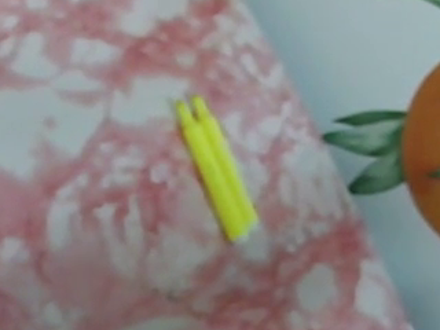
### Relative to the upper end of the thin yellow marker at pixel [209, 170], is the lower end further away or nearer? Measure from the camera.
nearer

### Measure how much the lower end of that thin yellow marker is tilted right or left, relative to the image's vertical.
right by 24°

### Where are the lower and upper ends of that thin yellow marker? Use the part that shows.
[239, 238] and [179, 102]

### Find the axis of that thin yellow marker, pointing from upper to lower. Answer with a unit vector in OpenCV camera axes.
[0.40, 0.90, -0.15]

